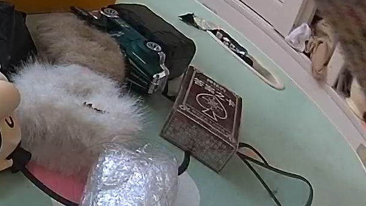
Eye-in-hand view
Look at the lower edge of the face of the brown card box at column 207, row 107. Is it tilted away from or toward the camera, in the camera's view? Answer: Toward the camera.
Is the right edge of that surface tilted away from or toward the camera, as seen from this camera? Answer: Away from the camera.
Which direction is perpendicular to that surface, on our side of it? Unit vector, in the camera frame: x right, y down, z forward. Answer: (0.44, -0.75, -0.50)
